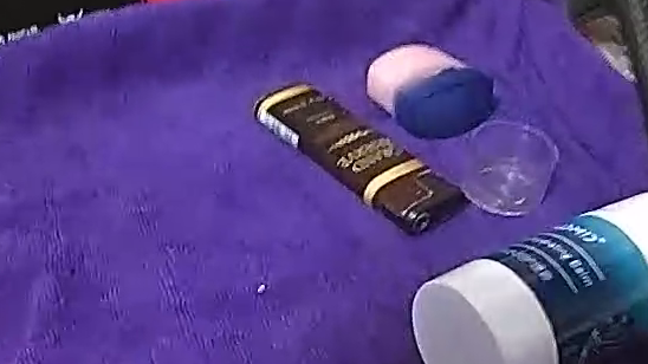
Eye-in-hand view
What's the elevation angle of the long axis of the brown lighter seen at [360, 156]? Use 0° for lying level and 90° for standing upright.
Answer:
1°.
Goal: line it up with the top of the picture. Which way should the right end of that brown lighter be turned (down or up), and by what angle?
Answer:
Turn it up by 36°.
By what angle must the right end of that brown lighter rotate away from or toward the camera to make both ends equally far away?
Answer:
Turn it away from the camera by 37°.
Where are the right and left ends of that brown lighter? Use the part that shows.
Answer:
[452, 226] and [265, 88]
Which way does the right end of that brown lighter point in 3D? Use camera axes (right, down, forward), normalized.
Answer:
(0.62, 0.51, -0.60)
